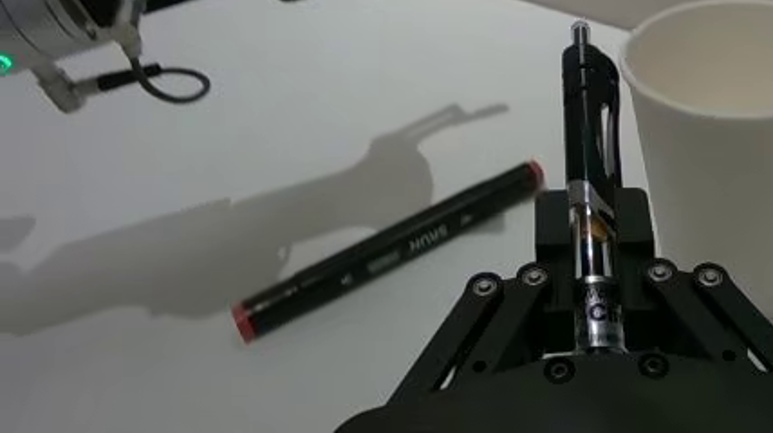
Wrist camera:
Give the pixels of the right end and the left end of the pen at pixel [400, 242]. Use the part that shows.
[541, 169] and [237, 326]
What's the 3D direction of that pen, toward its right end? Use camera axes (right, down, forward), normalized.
(0.89, -0.41, 0.18)
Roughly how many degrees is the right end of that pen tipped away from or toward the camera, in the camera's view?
11° away.
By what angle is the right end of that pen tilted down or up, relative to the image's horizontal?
27° up.
